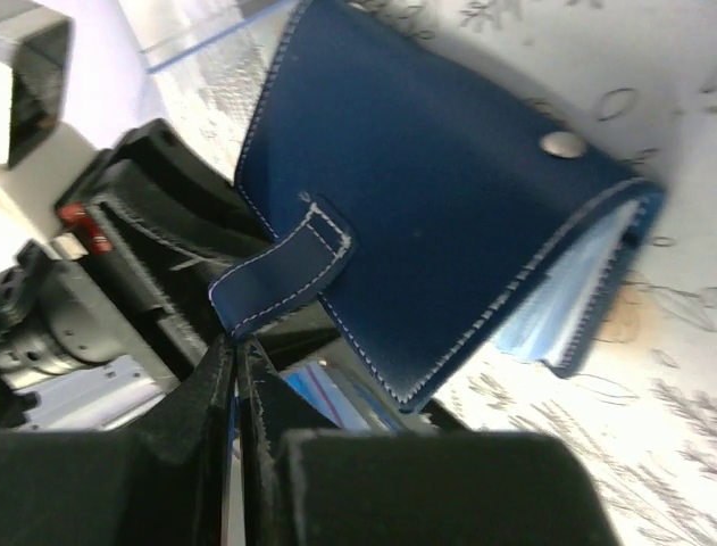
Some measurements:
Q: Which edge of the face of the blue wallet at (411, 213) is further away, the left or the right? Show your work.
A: Normal (right, down, forward): x=-0.68, y=0.05, z=-0.73
Result: Left
